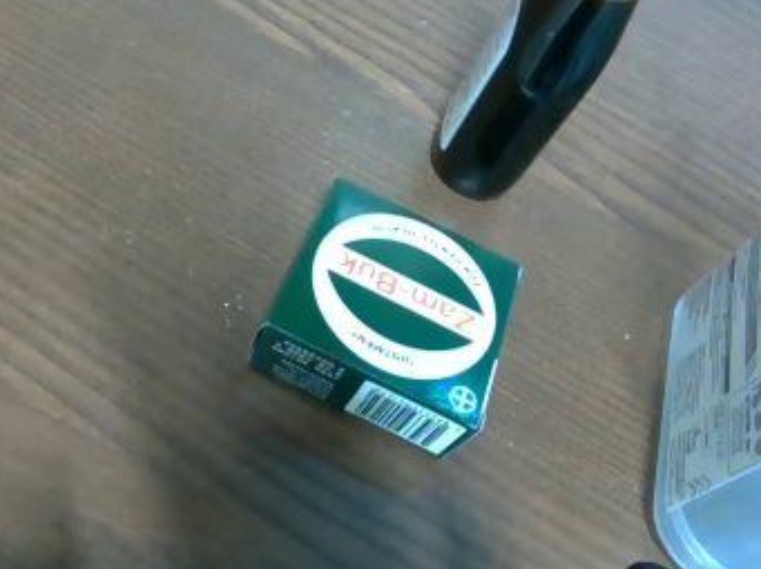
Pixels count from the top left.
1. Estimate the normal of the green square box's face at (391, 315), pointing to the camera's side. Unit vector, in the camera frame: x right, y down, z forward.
x=0.35, y=-0.52, z=-0.78
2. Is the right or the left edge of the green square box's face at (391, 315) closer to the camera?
the left edge
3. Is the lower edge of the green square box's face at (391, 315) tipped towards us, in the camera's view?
yes
